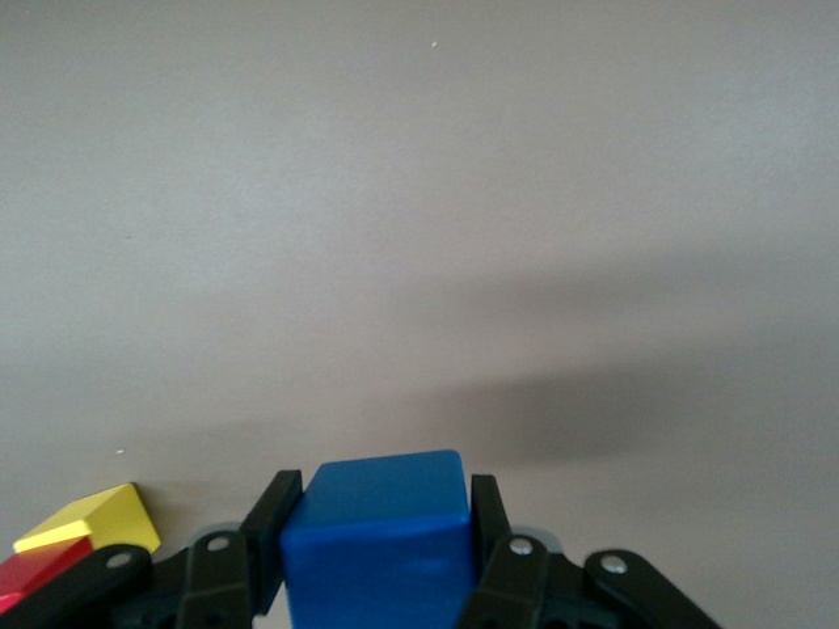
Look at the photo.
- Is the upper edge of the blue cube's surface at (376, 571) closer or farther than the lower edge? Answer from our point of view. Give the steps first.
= Normal (right, down, forward): [0.04, 0.14, -0.99]
Result: Closer.
